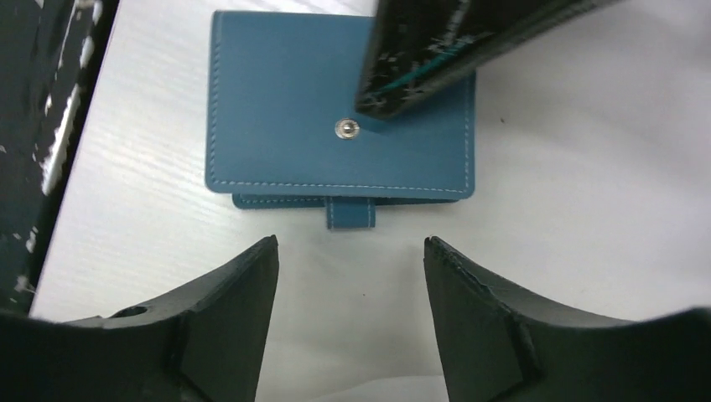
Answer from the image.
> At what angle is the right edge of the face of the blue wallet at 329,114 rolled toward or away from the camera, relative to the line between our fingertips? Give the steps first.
Normal (right, down, forward): [0.11, 0.07, -0.99]
Line between the fingertips: [1.00, 0.00, 0.00]
Result: away from the camera by 6 degrees
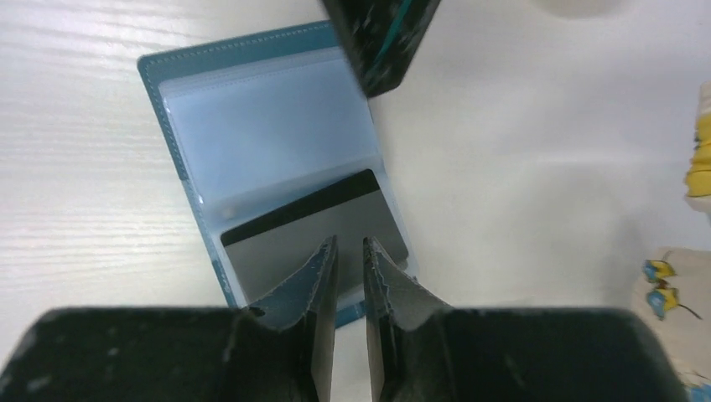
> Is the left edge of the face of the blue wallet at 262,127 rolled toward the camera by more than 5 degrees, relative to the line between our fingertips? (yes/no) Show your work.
Normal (right, down, forward): [0.32, 0.06, -0.94]
Line between the fingertips: [1.00, 0.00, 0.00]
Result: yes
